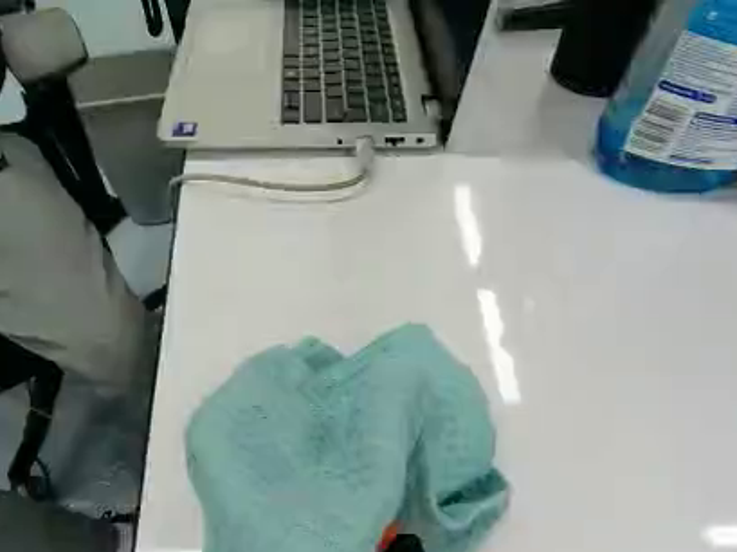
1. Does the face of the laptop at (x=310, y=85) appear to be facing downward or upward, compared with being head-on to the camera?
upward
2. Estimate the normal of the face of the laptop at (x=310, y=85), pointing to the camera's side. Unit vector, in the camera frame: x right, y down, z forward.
(0.07, -0.70, -0.71)
